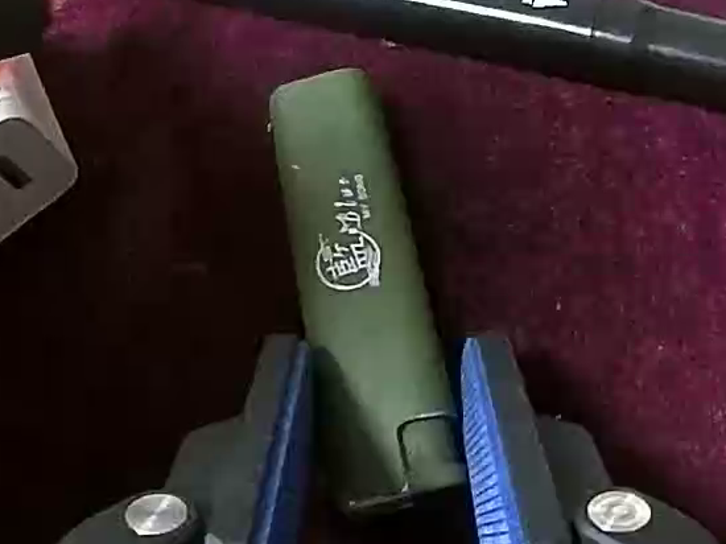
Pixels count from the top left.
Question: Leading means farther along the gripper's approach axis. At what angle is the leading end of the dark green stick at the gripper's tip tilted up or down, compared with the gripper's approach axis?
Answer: Up by 40 degrees

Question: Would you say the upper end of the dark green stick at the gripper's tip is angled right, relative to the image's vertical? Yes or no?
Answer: No

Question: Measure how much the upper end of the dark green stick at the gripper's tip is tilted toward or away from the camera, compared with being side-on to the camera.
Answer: Away by 27 degrees

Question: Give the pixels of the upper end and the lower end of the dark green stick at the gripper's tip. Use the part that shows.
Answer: (319, 73) and (408, 507)

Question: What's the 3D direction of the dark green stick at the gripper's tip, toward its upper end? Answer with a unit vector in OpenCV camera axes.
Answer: (-0.18, -0.88, 0.44)

